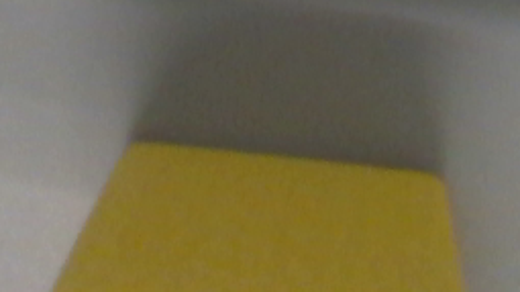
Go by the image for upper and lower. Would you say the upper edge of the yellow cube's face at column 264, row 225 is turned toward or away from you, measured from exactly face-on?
Away

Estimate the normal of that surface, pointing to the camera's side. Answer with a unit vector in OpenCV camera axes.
(0.08, -0.92, -0.39)

